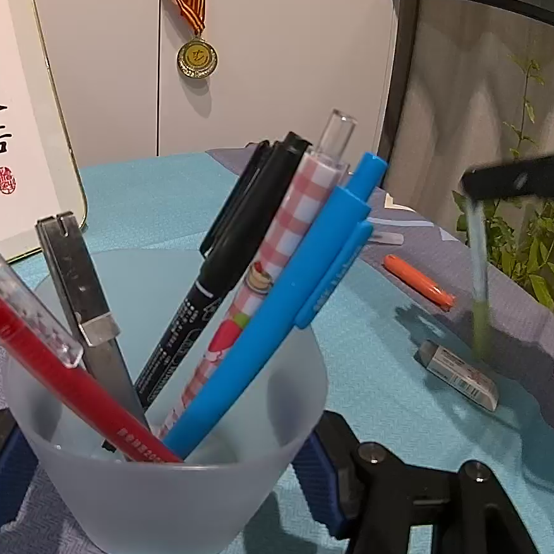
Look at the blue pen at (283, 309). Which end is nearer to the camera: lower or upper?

Upper

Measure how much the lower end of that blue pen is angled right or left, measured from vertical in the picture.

35° left

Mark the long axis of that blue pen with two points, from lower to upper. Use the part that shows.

(172, 450) and (380, 158)

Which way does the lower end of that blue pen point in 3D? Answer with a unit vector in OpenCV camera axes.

(-0.53, 0.79, 0.33)

